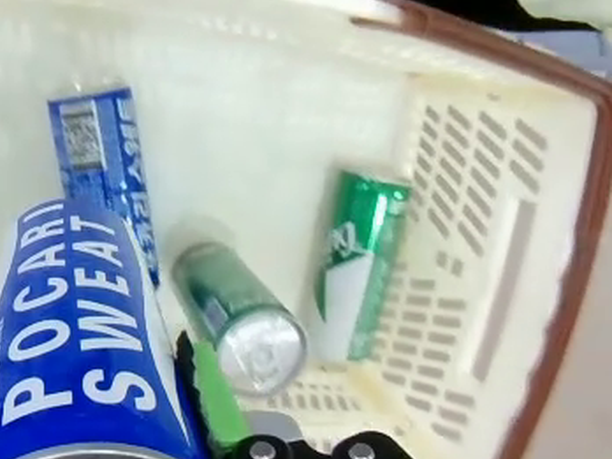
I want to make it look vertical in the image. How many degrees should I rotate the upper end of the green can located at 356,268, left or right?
turn it 12° left
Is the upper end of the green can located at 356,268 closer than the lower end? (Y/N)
Y
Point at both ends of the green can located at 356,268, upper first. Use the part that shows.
374,172 and 333,363
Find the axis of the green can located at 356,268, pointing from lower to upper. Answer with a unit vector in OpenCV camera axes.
x=0.18, y=-0.97, z=-0.18
